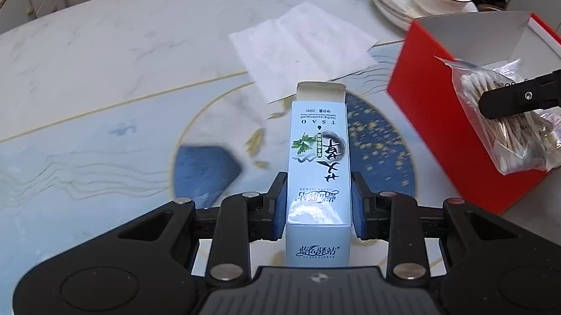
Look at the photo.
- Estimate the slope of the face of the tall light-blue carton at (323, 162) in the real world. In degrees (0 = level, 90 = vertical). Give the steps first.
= Normal (right, down, forward): [-0.05, -0.44, -0.90]
Up: [0.03, -0.52, -0.85]
Result: 7 deg
